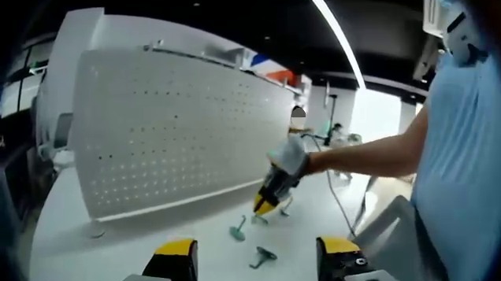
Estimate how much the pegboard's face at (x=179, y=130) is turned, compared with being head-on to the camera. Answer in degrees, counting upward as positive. -9
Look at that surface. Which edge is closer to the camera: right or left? the left edge
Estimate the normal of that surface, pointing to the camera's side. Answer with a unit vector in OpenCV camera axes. [0.70, 0.21, -0.68]
